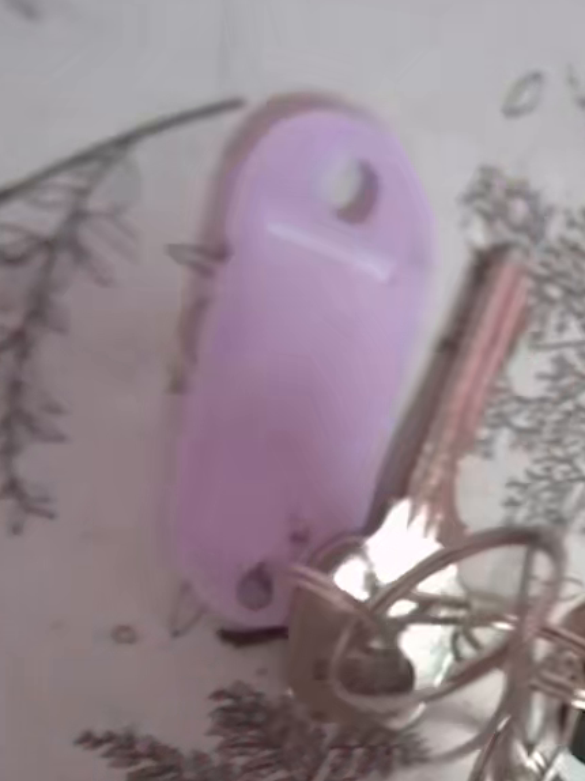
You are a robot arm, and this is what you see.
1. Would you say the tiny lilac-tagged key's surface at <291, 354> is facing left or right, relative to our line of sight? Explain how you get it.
Normal (right, down, forward): [0.32, 0.08, -0.94]
Result: Right
